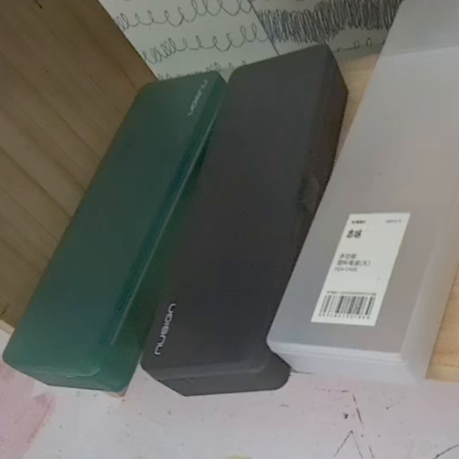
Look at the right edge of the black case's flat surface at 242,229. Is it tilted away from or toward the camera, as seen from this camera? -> Toward
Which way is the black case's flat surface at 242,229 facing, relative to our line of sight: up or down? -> Up
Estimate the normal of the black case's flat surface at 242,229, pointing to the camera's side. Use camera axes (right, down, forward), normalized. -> x=-0.54, y=-0.62, z=-0.57
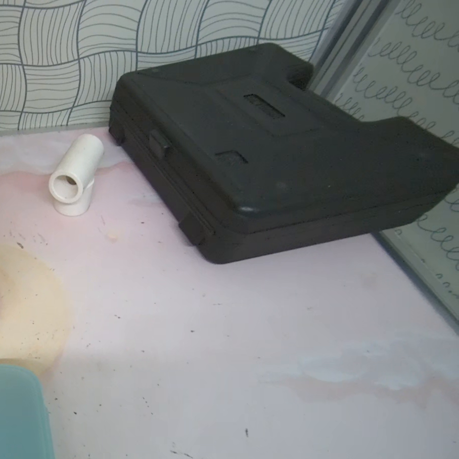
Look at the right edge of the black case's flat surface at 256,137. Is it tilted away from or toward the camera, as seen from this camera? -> Away
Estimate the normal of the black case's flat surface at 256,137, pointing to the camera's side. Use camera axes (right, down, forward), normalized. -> x=0.36, y=-0.70, z=-0.62
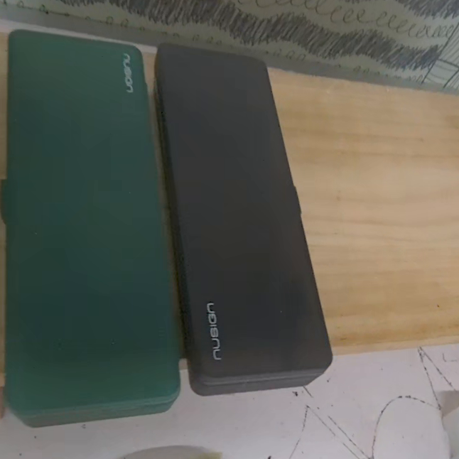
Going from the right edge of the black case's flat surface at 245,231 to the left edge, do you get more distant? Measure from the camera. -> No
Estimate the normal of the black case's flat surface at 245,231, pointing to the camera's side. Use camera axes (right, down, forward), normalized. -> x=0.21, y=-0.57, z=-0.79
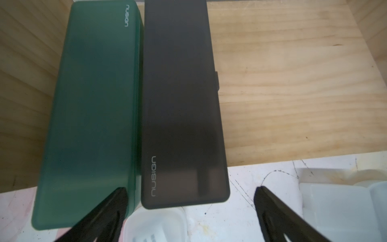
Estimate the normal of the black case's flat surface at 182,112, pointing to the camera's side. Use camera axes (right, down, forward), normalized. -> x=0.06, y=-0.23, z=-0.97
